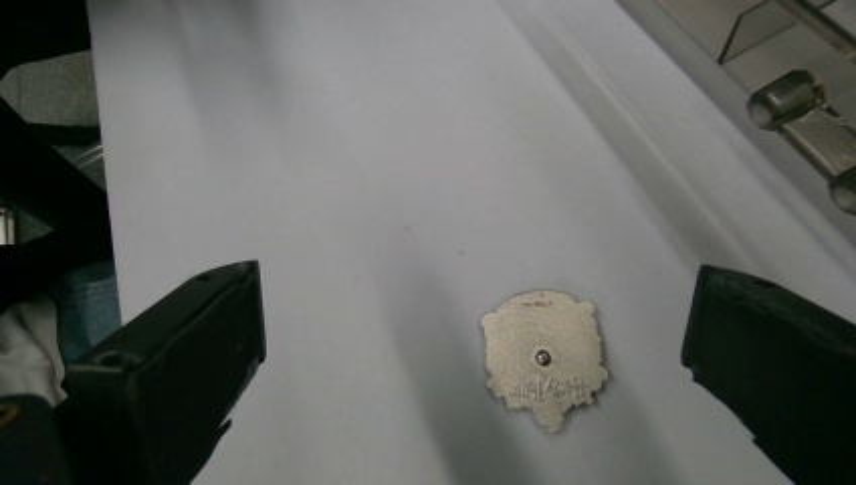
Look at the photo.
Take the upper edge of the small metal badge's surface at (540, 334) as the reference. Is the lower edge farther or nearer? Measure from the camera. nearer
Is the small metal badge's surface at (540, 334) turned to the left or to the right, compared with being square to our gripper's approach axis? left
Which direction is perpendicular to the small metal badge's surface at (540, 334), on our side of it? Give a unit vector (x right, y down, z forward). (-0.27, -0.36, -0.89)
